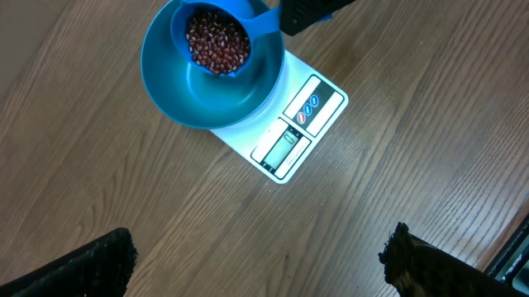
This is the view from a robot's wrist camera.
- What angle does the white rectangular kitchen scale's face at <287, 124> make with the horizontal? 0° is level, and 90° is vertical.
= 5 deg
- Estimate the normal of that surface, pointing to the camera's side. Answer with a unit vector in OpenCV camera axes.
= (-0.09, -0.01, -1.00)
